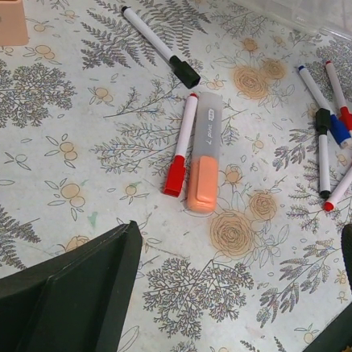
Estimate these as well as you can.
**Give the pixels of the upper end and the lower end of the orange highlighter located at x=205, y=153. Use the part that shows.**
x=211, y=93 and x=199, y=213

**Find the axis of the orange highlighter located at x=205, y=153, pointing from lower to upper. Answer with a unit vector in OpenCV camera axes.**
x=0.12, y=-0.86, z=0.49

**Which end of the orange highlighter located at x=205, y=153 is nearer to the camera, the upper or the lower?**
lower

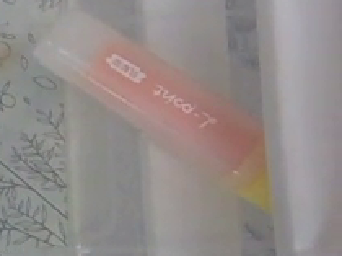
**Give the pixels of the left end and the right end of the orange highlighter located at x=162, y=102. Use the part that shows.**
x=52, y=28 and x=292, y=189

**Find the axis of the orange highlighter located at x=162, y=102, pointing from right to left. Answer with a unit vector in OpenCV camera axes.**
x=-0.73, y=-0.61, z=-0.30

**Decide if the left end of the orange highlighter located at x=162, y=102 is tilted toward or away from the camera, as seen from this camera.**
toward

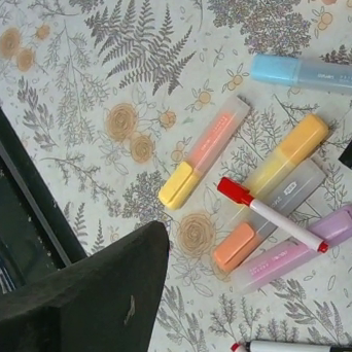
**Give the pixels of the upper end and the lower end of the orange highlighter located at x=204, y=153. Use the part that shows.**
x=241, y=99 and x=167, y=207

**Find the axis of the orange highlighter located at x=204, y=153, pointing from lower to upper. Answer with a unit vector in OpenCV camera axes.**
x=0.55, y=-0.81, z=-0.18

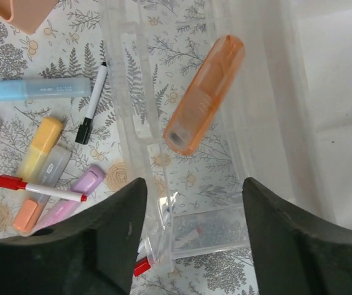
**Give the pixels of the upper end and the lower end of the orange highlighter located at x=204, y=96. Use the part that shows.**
x=237, y=37 and x=174, y=151

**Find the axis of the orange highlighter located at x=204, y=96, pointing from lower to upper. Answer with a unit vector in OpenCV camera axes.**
x=0.46, y=-0.84, z=-0.29

